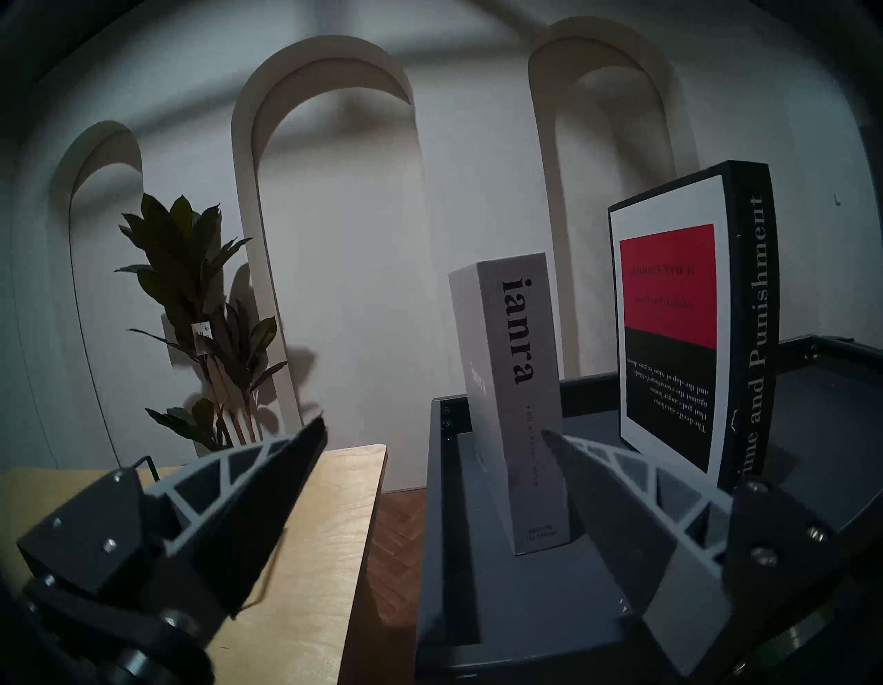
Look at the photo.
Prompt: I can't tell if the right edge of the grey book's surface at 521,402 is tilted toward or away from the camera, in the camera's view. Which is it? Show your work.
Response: Normal (right, down, forward): (0.12, 0.16, -0.98)
Result: Away.

